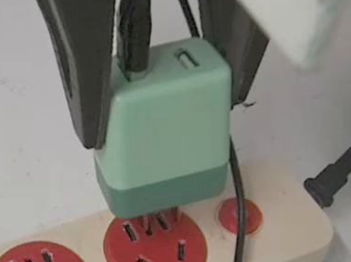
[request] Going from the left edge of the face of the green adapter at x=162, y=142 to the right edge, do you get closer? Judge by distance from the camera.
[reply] no
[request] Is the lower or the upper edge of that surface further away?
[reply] lower
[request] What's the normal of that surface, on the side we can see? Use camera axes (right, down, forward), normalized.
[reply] x=0.36, y=0.51, z=-0.78
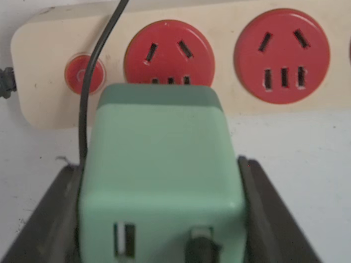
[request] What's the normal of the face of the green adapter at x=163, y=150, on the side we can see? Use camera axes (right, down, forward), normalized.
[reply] x=0.08, y=-0.72, z=-0.69
